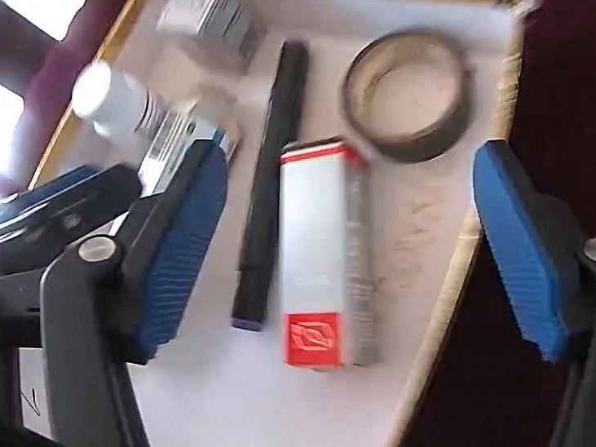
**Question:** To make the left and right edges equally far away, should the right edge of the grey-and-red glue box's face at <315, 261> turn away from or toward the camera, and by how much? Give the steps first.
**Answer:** Normal (right, down, forward): [-0.47, -0.21, -0.86]
Result: Turn it 27° away from the camera.

